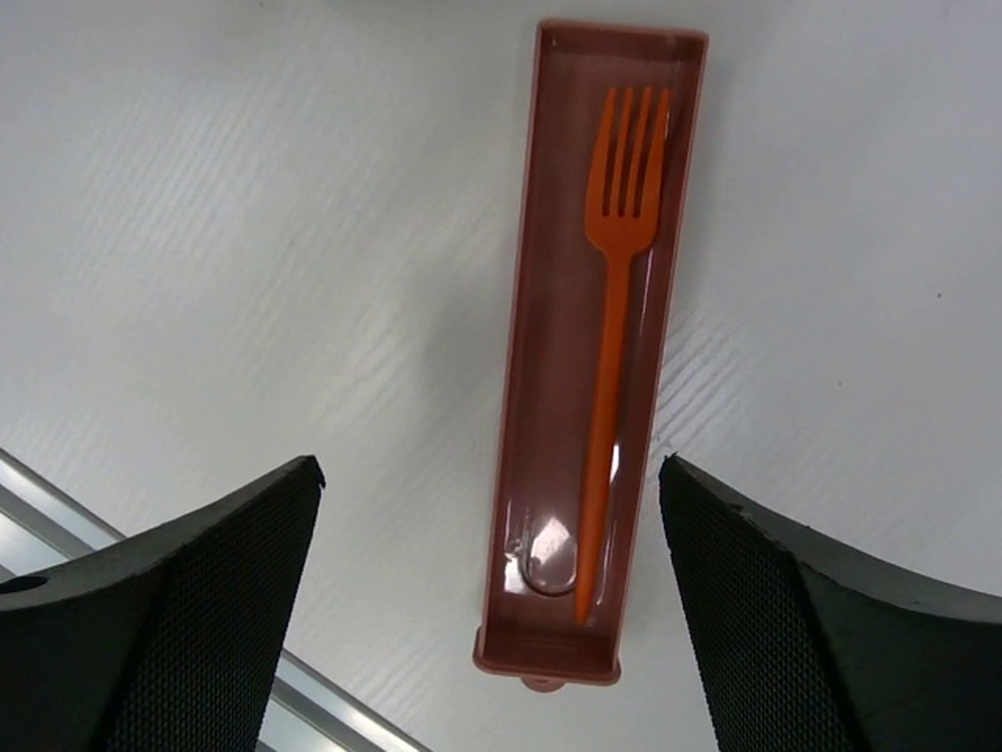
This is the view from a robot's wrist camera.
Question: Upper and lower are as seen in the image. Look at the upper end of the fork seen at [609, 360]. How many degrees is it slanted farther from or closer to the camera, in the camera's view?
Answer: closer by 11 deg

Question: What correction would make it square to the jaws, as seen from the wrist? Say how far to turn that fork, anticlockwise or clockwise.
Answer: turn it anticlockwise by 4 deg

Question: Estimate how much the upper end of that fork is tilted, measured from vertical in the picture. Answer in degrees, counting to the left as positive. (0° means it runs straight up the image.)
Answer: -6

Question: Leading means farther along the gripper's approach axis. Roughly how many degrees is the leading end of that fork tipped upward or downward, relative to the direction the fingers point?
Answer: up by 52 deg

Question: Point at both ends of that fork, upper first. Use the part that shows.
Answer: [636, 86] and [582, 623]

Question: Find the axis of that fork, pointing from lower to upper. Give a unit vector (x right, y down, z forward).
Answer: [0.06, -0.98, -0.20]

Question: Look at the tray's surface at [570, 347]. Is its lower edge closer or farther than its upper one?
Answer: farther

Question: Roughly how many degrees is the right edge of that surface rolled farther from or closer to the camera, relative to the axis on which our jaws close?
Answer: closer by 5 deg

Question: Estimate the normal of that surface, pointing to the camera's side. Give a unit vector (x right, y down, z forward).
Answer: [-0.07, 0.21, -0.98]

